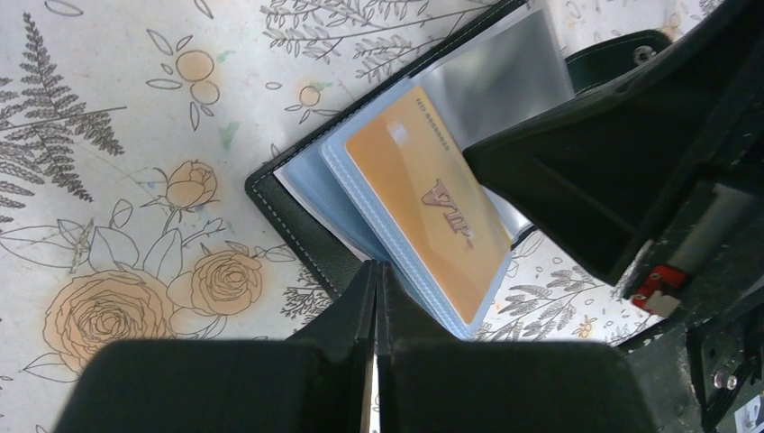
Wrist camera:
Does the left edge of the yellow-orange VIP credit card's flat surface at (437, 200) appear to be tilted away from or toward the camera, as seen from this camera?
Toward the camera
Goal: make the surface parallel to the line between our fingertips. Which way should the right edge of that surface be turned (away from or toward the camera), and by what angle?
Turn it 40° toward the camera
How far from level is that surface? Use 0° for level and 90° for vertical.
23°
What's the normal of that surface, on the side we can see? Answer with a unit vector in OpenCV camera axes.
x=0.64, y=-0.14, z=-0.75
